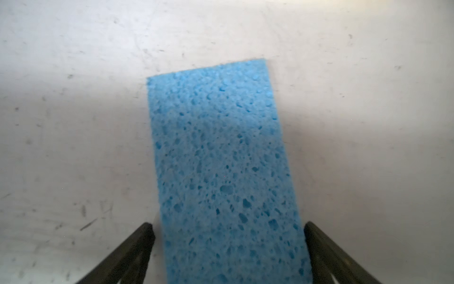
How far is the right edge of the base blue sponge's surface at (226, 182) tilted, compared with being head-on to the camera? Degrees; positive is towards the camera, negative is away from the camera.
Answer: 1
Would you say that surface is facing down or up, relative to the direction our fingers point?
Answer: Up
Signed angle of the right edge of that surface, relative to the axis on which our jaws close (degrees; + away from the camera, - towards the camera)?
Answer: -2
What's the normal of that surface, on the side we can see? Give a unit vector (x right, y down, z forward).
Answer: x=-0.01, y=-0.12, z=-0.99
